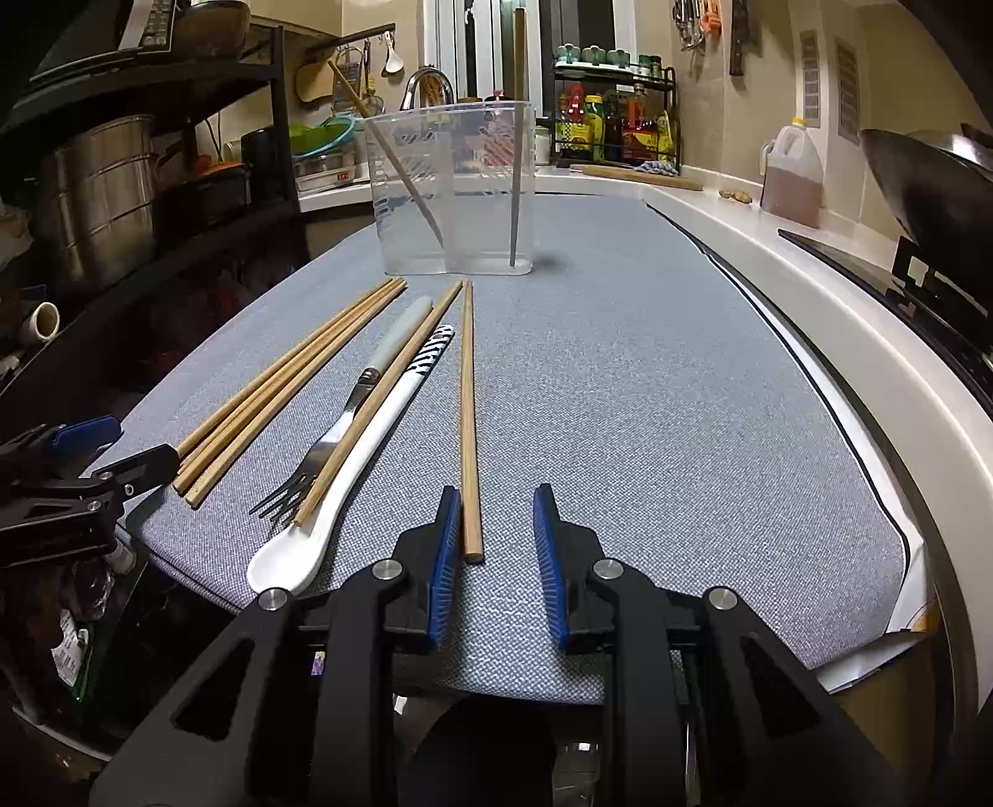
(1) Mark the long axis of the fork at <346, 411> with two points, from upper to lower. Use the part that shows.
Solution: <428, 296> and <273, 530>
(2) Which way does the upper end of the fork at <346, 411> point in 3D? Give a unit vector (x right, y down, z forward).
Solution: x=0.22, y=-0.67, z=0.71
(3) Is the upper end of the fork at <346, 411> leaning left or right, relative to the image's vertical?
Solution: right
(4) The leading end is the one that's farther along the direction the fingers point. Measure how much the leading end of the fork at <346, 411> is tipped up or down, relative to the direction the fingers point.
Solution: 29 deg up
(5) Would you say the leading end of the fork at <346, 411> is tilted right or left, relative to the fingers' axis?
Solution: right
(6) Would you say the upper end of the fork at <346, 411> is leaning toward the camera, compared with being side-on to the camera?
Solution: no
